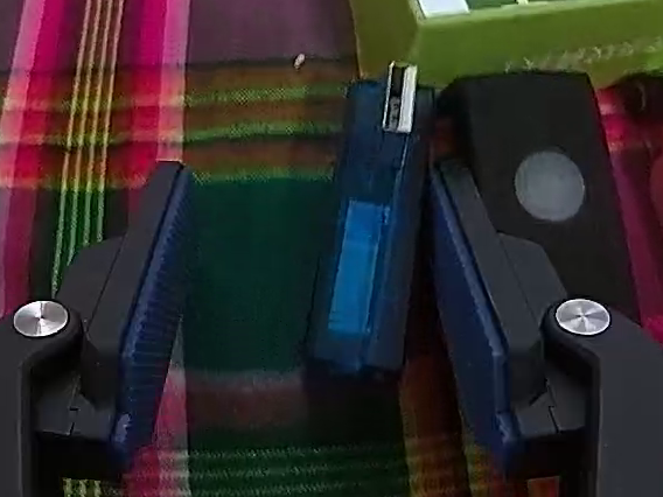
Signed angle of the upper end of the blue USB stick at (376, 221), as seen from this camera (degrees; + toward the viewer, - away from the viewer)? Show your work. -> Ends: upper (399, 65); lower (349, 376)
Axis, lower to upper (right, down, forward): [0.17, -0.97, 0.19]
Result: -14
